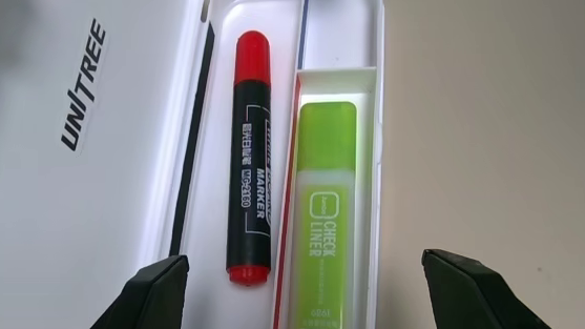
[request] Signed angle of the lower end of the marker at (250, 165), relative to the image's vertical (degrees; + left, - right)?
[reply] 1
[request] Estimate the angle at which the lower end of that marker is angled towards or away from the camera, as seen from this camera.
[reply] Towards by 32 degrees.
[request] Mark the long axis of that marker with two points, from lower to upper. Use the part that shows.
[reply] (248, 285) and (254, 30)
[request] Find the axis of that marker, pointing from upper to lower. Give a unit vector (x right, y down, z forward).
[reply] x=0.01, y=0.87, z=-0.49
